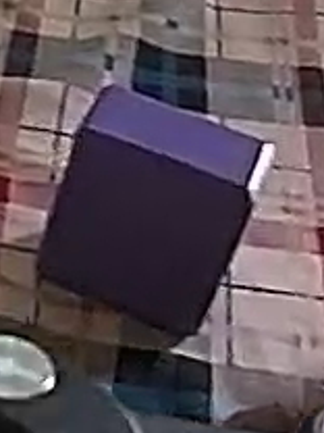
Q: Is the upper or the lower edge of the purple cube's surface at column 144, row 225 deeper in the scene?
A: the lower edge
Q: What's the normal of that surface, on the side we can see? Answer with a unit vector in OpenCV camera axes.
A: x=-0.26, y=0.51, z=-0.82
